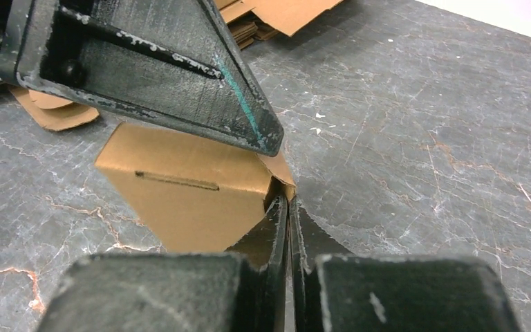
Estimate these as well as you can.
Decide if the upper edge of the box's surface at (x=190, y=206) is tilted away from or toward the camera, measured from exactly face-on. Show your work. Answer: Normal (right, down, forward): x=-0.21, y=0.77, z=-0.60
Result: Toward the camera
